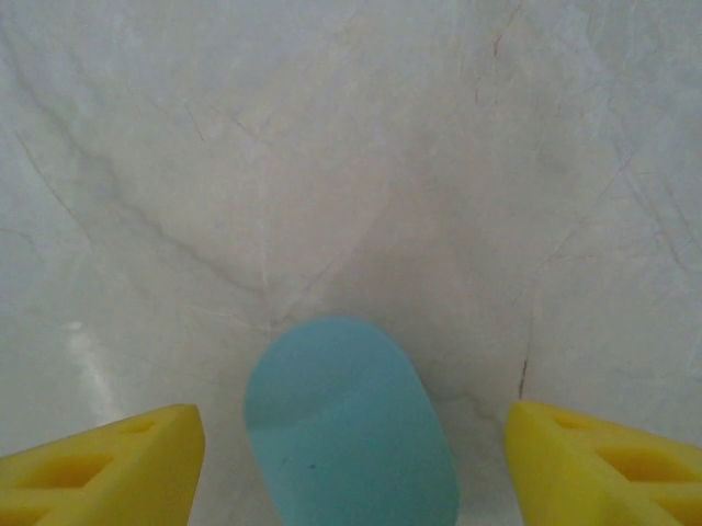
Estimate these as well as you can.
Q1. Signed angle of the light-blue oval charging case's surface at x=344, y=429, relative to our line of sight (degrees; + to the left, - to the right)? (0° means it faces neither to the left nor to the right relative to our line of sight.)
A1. 6

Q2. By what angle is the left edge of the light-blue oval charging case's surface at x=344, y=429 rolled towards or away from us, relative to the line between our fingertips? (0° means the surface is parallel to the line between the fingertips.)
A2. away from us by 5 degrees

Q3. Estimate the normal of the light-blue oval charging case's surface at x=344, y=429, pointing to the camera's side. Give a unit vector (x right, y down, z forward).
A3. (-0.09, -0.05, -0.99)

